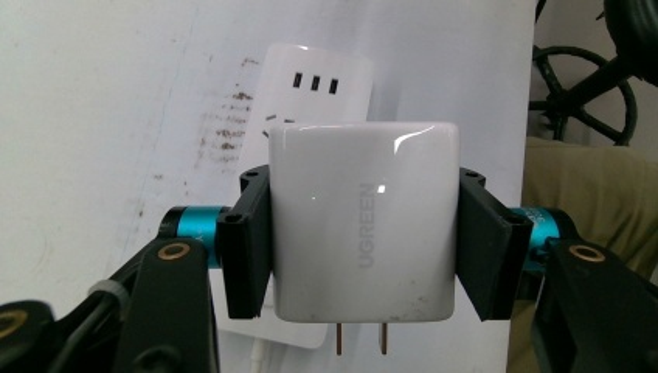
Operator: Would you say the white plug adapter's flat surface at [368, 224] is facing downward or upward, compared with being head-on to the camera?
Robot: Downward.
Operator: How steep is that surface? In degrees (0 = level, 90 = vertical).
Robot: 18°.
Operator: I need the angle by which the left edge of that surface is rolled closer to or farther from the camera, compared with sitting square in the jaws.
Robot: 3° farther from the camera.
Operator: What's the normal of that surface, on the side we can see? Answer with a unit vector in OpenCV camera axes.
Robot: (-0.05, 0.11, -0.99)
